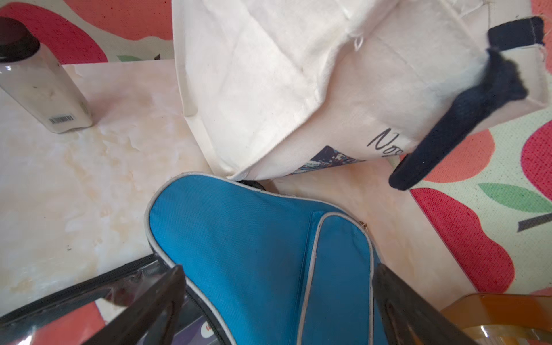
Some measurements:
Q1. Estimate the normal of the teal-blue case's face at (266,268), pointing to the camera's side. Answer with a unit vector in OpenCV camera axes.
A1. (0.34, -0.52, -0.78)

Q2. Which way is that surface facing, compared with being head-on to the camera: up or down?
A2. Up

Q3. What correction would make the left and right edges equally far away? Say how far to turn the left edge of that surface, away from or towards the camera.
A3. Turn it away from the camera by 18 degrees

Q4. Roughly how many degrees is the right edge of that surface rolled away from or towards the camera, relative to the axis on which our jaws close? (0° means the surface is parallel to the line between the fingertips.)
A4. Away by 20 degrees

